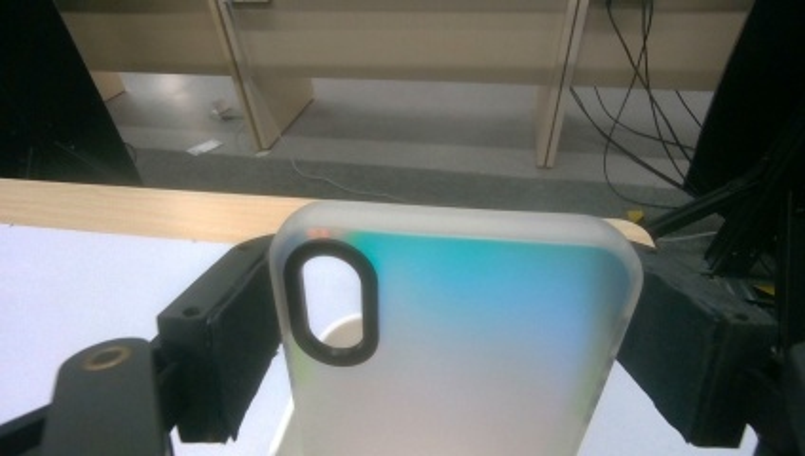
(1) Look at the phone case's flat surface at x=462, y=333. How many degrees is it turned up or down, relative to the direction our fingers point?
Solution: down by 8 degrees
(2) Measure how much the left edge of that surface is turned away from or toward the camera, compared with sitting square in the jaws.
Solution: away from the camera by 3 degrees
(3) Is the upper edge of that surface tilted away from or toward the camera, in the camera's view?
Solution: toward the camera
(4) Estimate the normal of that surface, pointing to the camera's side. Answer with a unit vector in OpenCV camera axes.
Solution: (-0.04, 0.44, -0.90)
